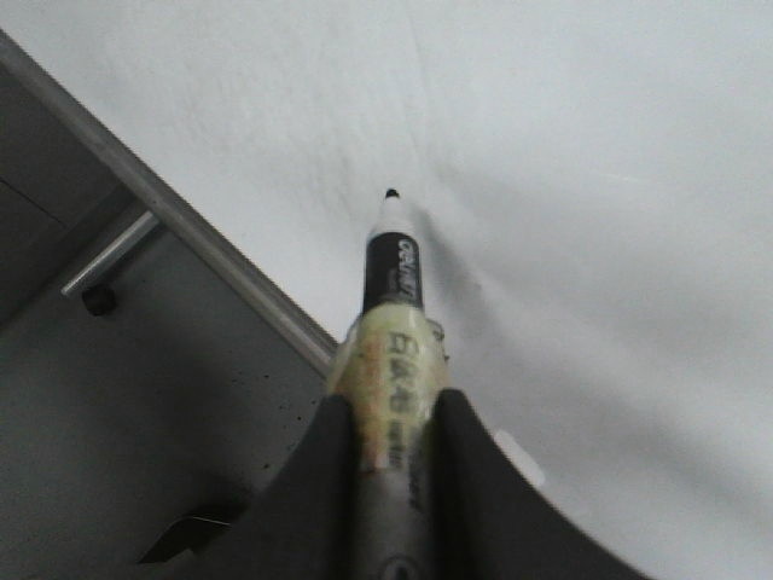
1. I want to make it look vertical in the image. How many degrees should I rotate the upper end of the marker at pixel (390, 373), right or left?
turn it 1° left
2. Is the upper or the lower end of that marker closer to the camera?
lower
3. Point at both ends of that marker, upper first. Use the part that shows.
(392, 190) and (388, 579)
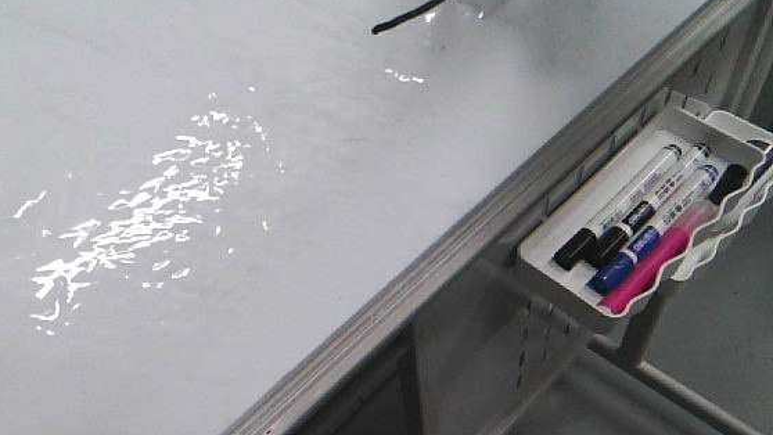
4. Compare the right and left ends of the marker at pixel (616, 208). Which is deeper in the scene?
right
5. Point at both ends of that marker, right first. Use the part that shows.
(678, 146) and (559, 265)
